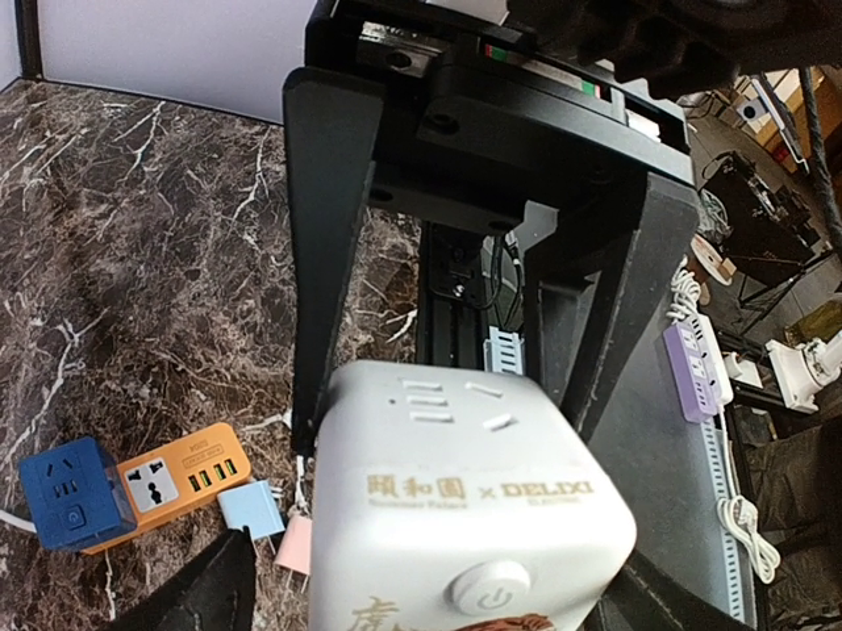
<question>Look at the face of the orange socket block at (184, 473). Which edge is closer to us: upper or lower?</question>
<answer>Lower</answer>
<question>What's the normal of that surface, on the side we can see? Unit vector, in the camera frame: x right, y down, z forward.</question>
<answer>(0.36, -0.53, -0.76)</answer>
